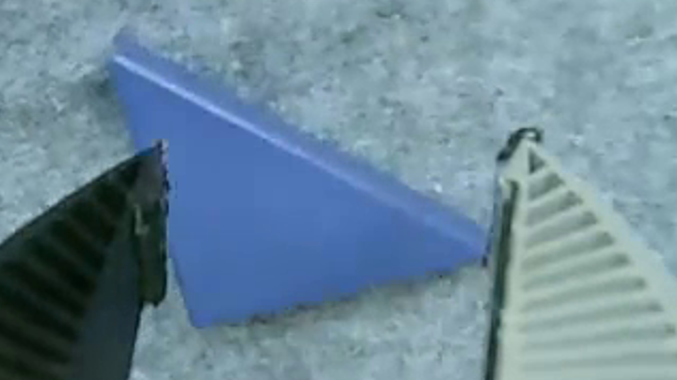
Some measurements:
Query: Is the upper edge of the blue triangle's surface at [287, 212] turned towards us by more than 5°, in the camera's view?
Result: yes
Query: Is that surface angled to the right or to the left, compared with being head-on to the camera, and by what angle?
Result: 0°
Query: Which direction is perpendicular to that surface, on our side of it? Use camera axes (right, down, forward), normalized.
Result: x=0.05, y=0.47, z=-0.88
